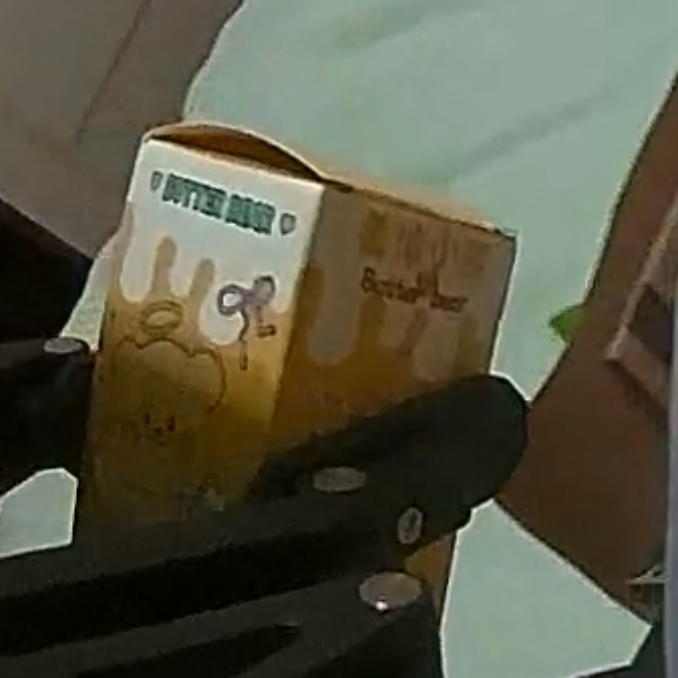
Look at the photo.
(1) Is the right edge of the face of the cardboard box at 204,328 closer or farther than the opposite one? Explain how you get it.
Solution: Normal (right, down, forward): (-0.69, -0.07, -0.72)
Result: closer
